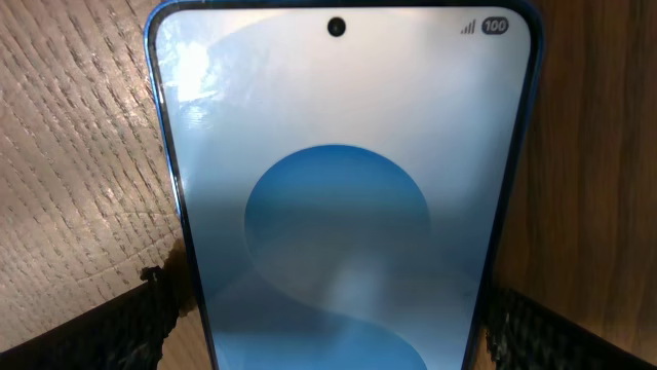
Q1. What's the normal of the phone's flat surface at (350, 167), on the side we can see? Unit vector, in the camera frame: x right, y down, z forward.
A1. x=-0.04, y=0.40, z=-0.92

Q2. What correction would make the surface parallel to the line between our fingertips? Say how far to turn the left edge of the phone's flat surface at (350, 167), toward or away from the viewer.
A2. turn it toward the viewer by 2°

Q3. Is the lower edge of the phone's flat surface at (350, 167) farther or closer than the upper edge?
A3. farther

